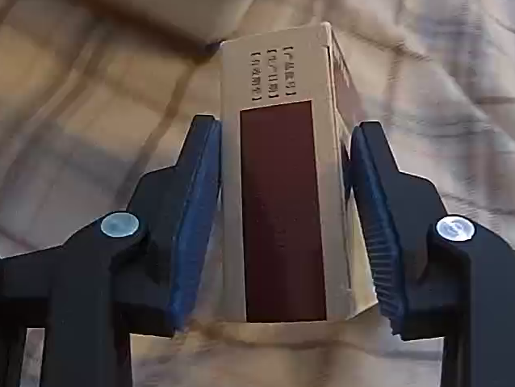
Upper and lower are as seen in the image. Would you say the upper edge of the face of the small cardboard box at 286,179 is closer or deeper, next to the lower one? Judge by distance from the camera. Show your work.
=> Normal (right, down, forward): (-0.30, -0.17, -0.94)
Result: Deeper.
